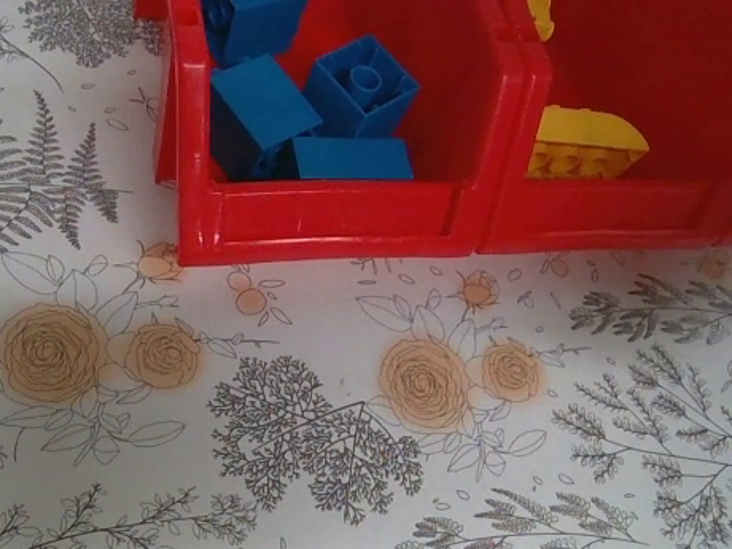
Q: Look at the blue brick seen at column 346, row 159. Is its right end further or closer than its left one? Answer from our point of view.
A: further
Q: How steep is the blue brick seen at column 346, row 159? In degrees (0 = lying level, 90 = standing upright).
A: 1°
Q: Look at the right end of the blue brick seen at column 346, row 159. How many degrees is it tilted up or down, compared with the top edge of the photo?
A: down by 1°
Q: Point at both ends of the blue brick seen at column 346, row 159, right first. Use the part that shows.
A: column 414, row 159 and column 280, row 158
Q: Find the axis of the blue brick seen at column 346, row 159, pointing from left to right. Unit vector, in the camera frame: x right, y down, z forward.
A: (0.91, -0.01, 0.41)
